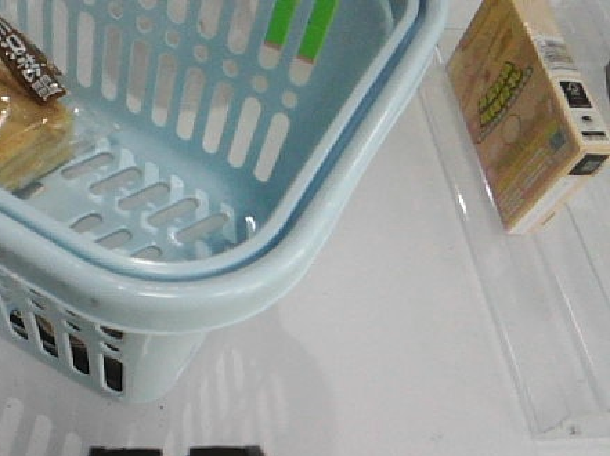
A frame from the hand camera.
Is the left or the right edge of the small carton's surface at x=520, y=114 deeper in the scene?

Left.

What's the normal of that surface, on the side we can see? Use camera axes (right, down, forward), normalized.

(-0.95, -0.02, -0.33)

